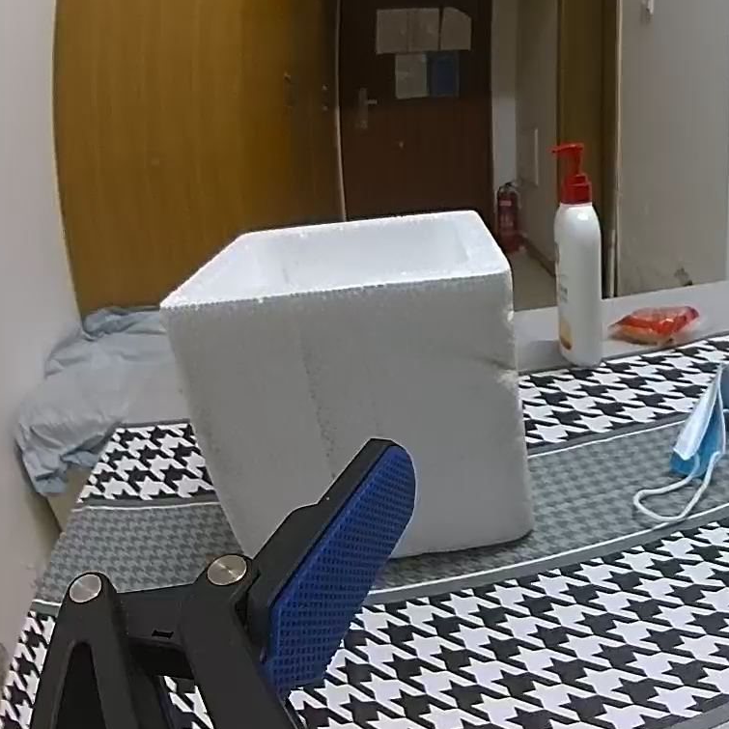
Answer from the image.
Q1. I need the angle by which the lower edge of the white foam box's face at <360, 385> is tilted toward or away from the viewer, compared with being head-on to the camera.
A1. 26° away

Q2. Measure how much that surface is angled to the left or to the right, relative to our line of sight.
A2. 3° left

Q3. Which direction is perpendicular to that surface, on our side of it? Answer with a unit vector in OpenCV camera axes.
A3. x=-0.05, y=0.40, z=-0.91

